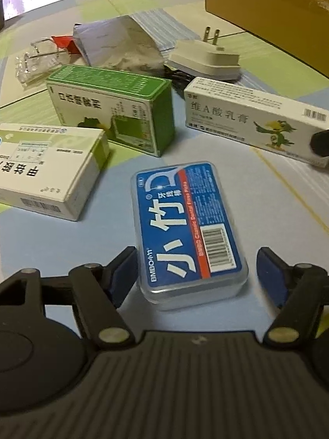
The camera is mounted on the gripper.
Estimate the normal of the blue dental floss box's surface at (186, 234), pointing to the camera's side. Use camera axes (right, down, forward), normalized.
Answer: [-0.07, -0.57, -0.82]
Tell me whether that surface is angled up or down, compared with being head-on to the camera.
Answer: Up.
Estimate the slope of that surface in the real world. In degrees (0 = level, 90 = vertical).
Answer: 5°.
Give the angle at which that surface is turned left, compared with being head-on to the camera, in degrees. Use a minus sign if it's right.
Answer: 1
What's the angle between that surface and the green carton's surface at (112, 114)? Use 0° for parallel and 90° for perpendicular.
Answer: 88°.
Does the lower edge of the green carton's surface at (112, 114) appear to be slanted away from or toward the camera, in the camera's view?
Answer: Away.
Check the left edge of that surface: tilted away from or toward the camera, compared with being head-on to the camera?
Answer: Away.
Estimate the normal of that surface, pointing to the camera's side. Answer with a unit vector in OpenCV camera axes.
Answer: [-0.46, 0.77, -0.45]
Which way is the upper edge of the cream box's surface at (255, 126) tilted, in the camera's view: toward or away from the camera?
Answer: Toward.
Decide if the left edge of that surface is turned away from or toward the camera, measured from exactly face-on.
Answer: Away.
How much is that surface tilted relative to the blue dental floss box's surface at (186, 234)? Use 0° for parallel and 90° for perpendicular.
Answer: 88°.
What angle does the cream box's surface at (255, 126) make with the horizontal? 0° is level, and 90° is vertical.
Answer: 87°.
